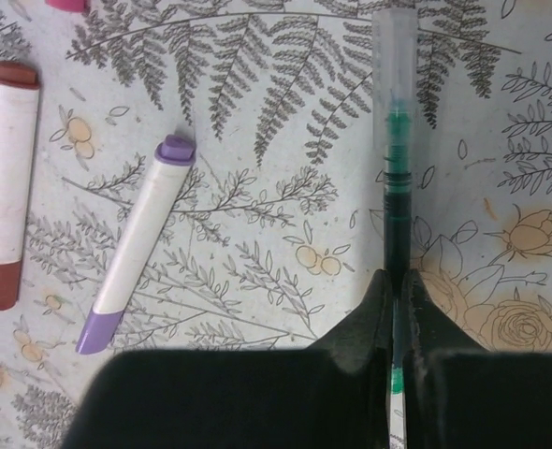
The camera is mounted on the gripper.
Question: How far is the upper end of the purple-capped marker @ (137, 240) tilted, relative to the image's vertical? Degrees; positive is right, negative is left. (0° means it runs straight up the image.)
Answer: 23

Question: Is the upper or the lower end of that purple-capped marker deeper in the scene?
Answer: Lower.

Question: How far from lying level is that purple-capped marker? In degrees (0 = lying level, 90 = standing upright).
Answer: 0 degrees.

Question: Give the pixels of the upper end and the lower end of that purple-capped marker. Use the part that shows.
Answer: (182, 137) and (88, 355)

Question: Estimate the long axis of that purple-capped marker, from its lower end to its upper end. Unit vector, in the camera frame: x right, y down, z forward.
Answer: x=0.43, y=-0.73, z=-0.53

